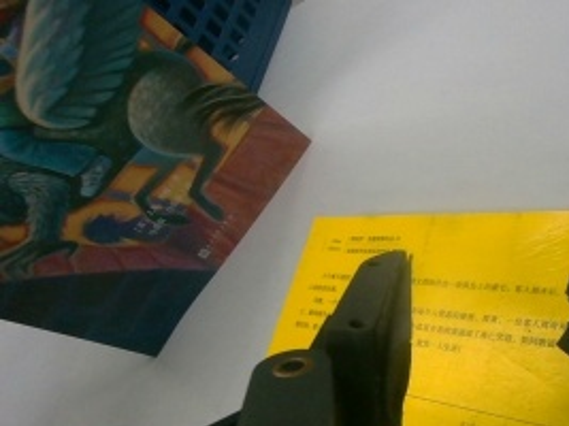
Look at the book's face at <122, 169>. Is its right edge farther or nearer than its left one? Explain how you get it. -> Normal (right, down, forward): (0.39, 0.36, -0.85)
Result: Farther
